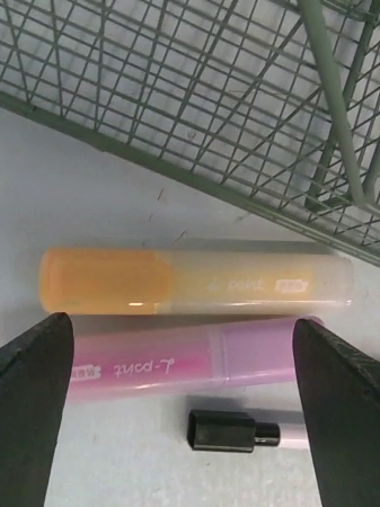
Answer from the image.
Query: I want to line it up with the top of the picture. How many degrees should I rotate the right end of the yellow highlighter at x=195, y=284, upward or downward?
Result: 0 deg
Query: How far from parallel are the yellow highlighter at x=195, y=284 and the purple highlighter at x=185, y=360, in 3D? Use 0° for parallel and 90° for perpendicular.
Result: 7 deg
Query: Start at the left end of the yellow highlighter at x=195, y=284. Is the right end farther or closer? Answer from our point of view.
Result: farther
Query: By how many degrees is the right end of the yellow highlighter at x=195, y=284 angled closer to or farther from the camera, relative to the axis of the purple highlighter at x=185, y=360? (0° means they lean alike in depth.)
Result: 4 deg farther from the camera
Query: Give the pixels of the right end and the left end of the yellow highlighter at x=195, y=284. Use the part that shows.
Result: x=352, y=284 and x=39, y=283
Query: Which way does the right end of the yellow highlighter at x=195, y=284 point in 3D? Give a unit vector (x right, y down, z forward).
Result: x=0.97, y=0.02, z=0.24
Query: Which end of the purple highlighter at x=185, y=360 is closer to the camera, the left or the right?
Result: the left end
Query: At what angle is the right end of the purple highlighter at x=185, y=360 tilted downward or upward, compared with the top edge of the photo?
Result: 7 deg upward
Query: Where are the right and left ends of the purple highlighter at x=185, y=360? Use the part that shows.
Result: x=302, y=346 and x=66, y=374
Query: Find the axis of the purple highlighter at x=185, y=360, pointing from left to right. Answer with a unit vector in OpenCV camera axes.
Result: x=0.98, y=-0.08, z=0.18
